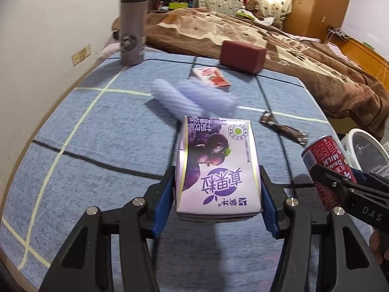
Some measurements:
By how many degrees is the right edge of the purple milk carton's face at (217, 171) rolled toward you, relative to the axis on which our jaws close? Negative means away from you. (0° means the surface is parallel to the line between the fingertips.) -5
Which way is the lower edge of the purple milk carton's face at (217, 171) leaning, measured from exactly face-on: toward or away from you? Toward.
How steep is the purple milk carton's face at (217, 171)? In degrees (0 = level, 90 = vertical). 11°.
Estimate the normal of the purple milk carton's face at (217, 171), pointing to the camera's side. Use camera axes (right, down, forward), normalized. x=0.00, y=-0.49, z=-0.87
